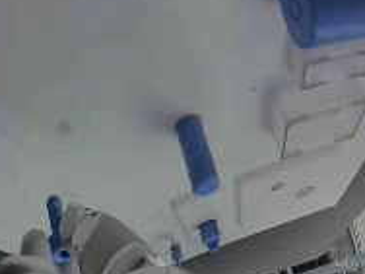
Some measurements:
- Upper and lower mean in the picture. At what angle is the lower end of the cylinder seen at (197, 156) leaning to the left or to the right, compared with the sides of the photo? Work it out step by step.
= Ends: lower (209, 195); upper (184, 117)
Result: to the right by 18°
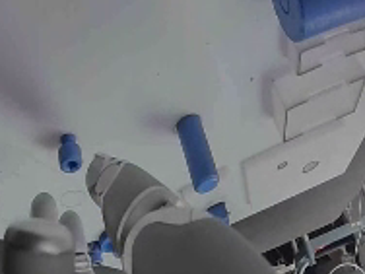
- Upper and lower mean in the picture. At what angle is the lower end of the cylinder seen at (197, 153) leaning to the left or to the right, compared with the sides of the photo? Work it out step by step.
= Ends: lower (209, 190); upper (185, 116)
Result: to the right by 18°
